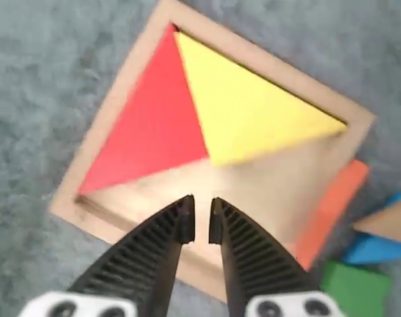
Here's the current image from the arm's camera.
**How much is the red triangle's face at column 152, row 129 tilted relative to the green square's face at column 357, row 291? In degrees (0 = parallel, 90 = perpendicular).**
6°

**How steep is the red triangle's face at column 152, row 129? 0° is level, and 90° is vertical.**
1°

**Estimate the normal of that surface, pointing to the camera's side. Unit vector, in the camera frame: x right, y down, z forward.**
[-0.04, 0.11, -0.99]

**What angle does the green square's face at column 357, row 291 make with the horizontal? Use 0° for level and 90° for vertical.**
5°

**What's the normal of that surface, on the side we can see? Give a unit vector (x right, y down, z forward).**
[0.06, 0.07, -1.00]

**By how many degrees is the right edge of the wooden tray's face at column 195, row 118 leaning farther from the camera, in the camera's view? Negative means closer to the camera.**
-5

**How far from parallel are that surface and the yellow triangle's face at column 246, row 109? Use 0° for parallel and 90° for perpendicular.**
1°

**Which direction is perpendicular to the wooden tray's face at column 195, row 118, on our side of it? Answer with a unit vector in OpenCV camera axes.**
[-0.07, 0.09, -0.99]

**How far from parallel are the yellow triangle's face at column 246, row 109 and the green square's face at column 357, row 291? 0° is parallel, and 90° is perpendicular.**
8°

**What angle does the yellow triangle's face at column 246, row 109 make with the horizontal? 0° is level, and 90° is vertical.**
3°

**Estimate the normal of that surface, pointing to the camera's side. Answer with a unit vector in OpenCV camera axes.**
[-0.08, 0.08, -0.99]

